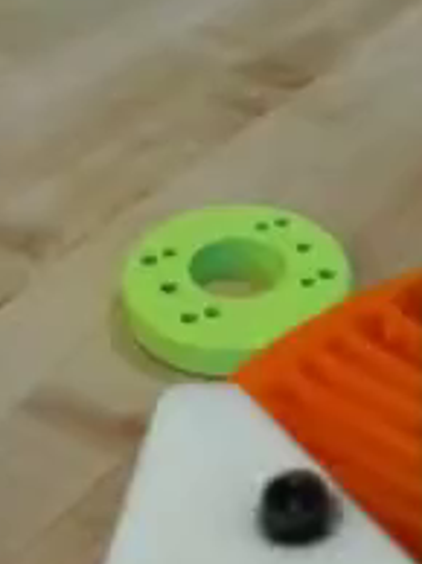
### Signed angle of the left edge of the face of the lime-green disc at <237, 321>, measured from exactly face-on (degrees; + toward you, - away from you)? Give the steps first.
Normal (right, down, forward): [-0.04, -0.76, -0.65]
Result: -2

